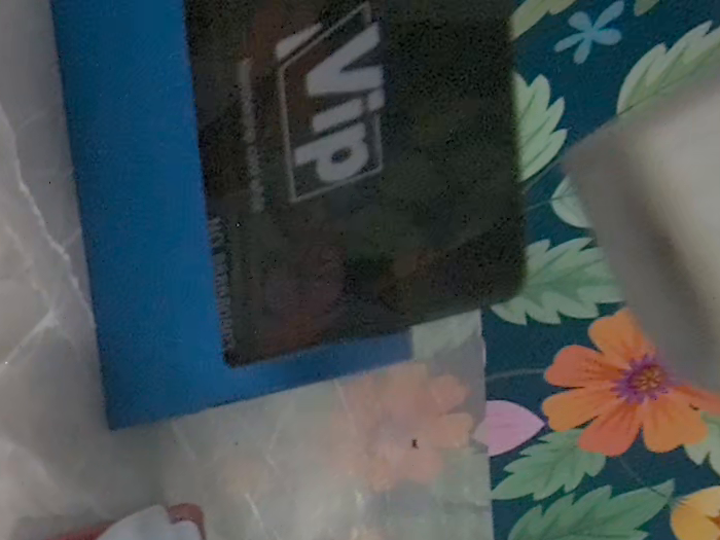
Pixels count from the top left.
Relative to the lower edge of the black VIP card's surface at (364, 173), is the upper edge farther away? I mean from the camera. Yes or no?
yes
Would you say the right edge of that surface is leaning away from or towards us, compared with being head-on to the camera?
away
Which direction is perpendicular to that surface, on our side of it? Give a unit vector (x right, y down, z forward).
(0.24, -0.15, -0.96)
